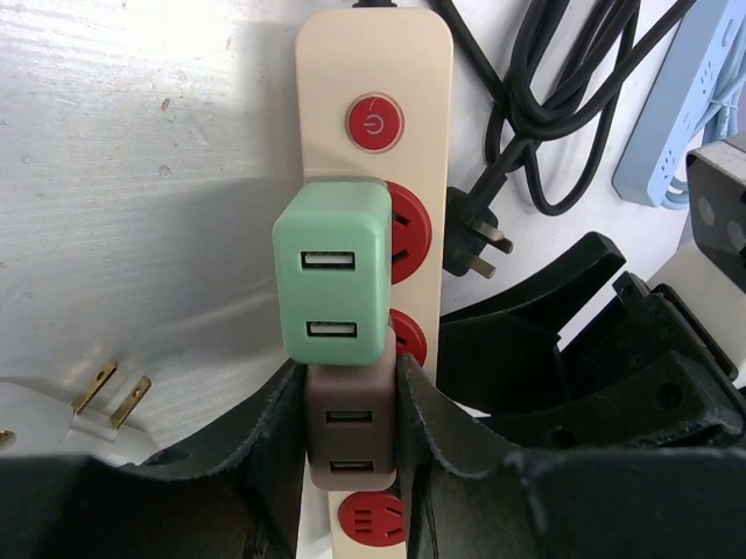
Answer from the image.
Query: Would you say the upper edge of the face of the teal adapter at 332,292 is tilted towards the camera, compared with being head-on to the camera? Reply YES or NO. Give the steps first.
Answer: Normal (right, down, forward): [0.04, 0.41, -0.91]
Result: YES
